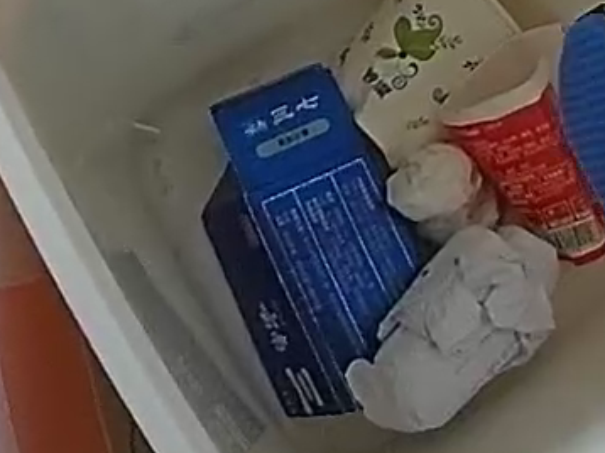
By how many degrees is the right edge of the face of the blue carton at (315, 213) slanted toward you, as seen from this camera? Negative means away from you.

-9

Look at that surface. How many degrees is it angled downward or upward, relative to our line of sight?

2° up

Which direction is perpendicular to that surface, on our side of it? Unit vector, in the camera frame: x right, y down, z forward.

[0.14, -0.02, -0.99]

